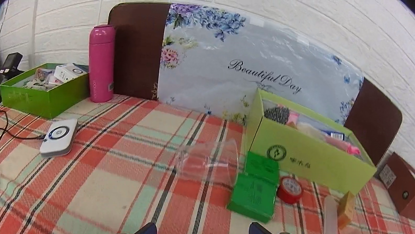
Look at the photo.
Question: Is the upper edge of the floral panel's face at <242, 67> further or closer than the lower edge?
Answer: Closer.

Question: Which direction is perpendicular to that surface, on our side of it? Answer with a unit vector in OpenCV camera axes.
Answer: [-0.15, 0.39, -0.91]

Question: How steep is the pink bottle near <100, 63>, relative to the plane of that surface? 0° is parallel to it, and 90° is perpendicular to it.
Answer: 2 degrees.

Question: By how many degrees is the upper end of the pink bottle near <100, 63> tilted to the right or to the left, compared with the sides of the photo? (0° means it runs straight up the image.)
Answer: Right by 2 degrees.

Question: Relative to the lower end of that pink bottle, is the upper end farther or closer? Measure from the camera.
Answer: Closer.

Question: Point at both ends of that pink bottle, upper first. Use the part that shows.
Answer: <103, 24> and <100, 102>

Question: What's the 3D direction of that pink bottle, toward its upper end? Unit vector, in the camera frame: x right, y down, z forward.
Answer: [0.23, -0.87, -0.44]

